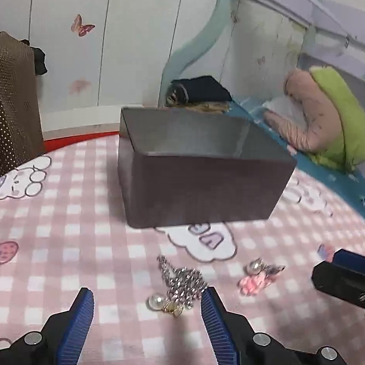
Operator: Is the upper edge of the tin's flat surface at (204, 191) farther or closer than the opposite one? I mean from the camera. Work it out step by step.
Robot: Normal (right, down, forward): [0.29, 0.60, -0.75]
Result: closer
